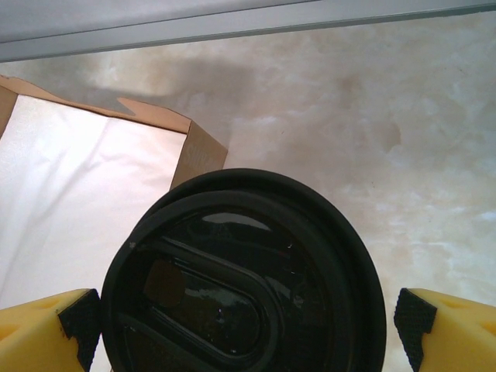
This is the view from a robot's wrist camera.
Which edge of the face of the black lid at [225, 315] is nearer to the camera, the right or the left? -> The right edge.
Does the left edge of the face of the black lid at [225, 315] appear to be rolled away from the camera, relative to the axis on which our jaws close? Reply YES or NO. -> YES
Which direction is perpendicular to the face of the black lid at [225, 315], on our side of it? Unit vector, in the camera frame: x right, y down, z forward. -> (-0.32, -0.09, -0.94)
